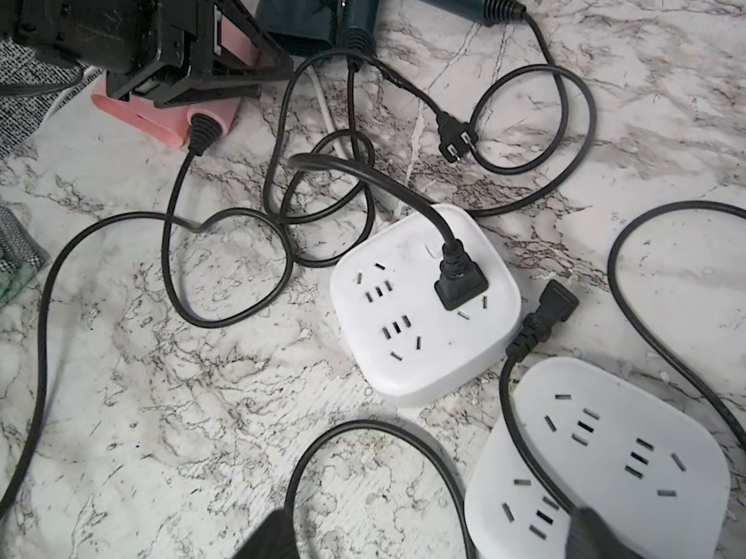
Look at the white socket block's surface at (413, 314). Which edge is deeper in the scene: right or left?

left

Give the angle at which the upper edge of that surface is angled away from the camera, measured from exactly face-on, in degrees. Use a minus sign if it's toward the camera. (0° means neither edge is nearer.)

26

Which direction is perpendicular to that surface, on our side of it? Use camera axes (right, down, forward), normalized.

[-0.30, -0.48, -0.82]

